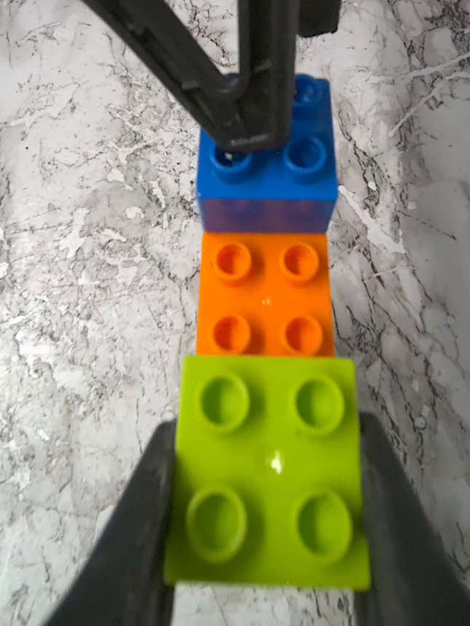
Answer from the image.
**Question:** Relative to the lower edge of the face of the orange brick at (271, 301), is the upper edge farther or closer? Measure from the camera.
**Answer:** Farther

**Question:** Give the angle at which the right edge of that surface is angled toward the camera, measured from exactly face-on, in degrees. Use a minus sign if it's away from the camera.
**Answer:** 2

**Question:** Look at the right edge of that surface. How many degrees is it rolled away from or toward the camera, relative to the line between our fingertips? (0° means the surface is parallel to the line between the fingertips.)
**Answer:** 3° toward

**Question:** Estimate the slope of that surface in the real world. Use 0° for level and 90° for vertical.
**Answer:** 4°

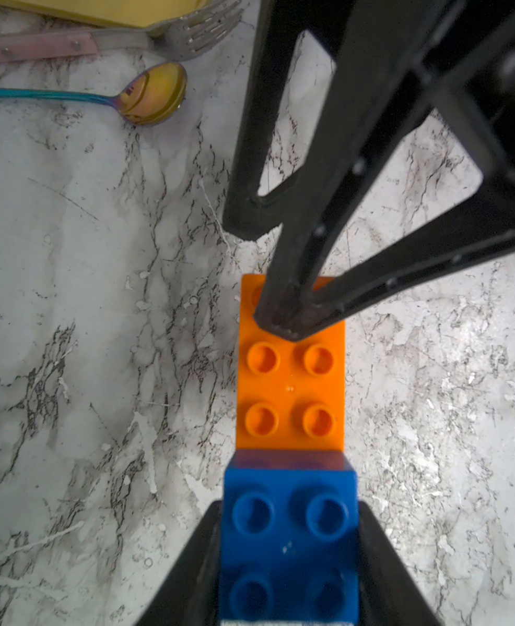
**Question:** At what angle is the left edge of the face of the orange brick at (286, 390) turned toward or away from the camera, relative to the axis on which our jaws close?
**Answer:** 2° toward

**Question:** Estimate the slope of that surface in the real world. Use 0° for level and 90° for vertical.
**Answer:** 5°

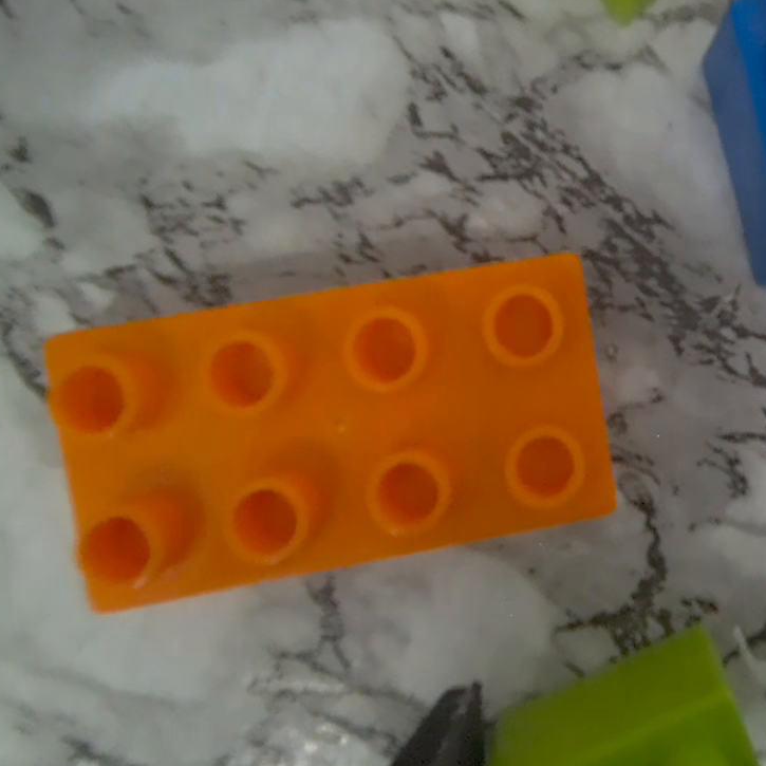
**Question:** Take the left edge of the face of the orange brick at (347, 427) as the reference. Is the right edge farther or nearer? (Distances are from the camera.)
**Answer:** Nearer

